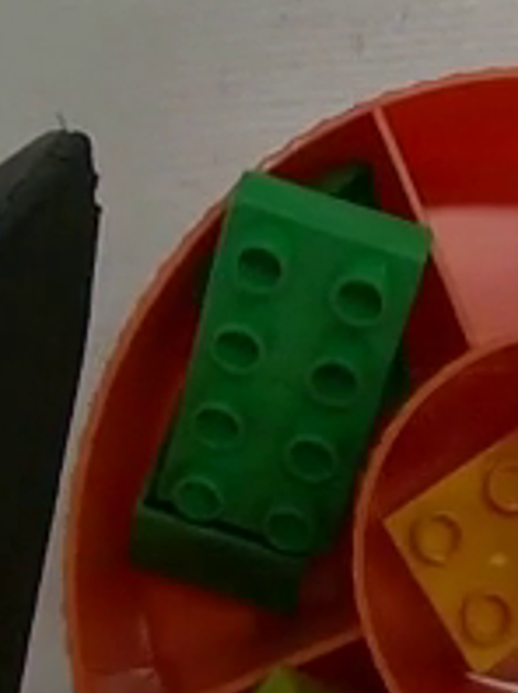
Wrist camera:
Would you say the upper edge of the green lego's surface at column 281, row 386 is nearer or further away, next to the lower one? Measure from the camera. nearer
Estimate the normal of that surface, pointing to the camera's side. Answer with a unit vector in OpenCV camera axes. (-0.21, 0.36, -0.91)
